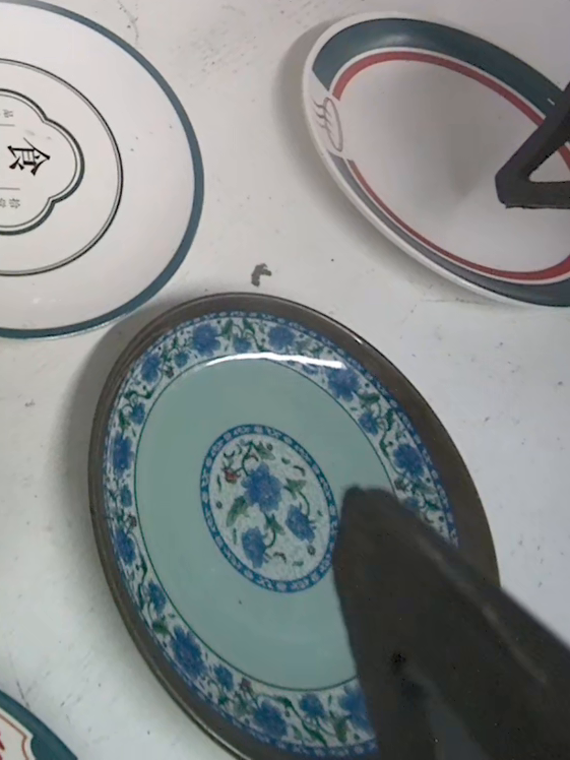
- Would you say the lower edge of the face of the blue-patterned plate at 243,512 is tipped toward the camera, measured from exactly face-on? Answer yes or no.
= Yes.
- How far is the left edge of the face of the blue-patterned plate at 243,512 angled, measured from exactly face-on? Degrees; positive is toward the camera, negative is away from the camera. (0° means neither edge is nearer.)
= 25
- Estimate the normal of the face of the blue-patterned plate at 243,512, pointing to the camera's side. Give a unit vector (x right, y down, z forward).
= x=0.45, y=-0.34, z=-0.83
